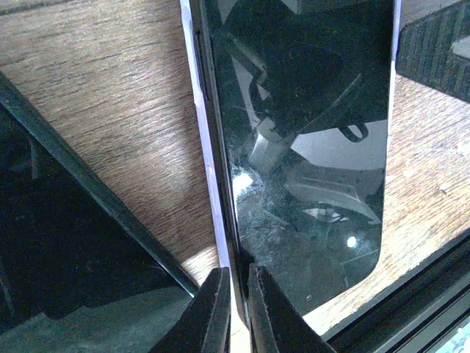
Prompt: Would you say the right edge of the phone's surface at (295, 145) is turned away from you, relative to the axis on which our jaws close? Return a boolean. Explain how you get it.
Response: Normal (right, down, forward): [0.39, 0.26, -0.88]
Line between the fingertips: [1.00, -0.01, -0.02]
Result: True

